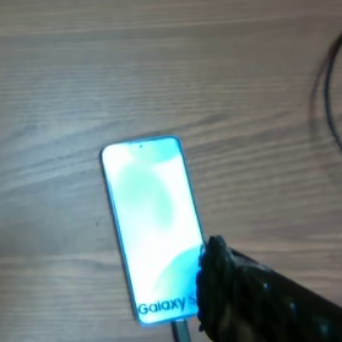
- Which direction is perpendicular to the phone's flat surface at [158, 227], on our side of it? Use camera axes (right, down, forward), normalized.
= x=0.39, y=-0.08, z=-0.92
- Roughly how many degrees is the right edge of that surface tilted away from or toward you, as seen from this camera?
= Away by 21 degrees
